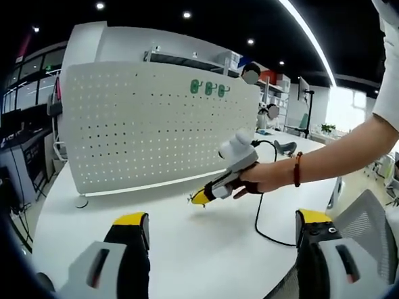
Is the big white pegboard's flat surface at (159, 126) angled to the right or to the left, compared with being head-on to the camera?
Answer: right
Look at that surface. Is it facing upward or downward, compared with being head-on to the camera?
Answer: down
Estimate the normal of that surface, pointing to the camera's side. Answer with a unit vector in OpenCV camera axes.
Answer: [0.50, 0.31, -0.81]
